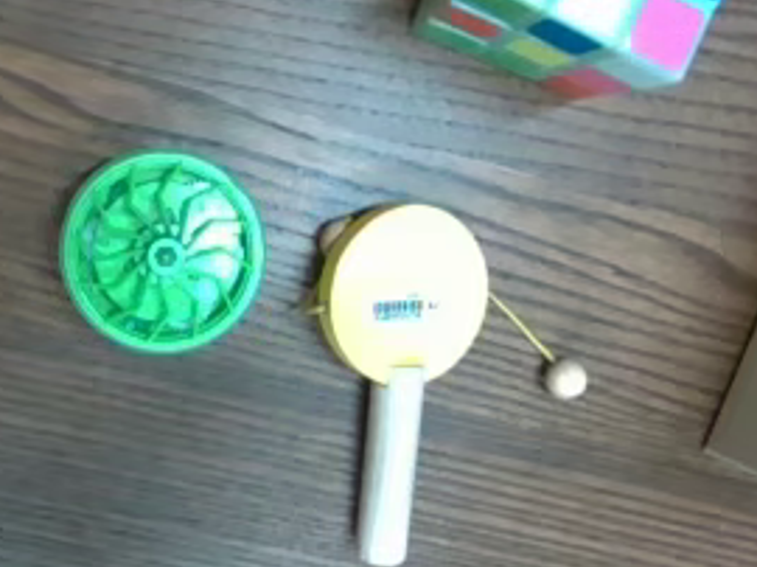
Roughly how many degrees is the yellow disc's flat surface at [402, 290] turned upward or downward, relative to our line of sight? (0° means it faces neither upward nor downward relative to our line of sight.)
8 degrees down

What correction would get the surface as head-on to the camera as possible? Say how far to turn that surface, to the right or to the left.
turn it 24 degrees left

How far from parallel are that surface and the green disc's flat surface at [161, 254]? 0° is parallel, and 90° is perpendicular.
7 degrees

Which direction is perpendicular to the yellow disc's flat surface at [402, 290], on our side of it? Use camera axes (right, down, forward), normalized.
x=0.38, y=0.13, z=-0.92

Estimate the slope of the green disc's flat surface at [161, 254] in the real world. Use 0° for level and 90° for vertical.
1 degree

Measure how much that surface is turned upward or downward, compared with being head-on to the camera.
3 degrees down

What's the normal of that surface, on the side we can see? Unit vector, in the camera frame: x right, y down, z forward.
x=0.26, y=0.09, z=-0.96

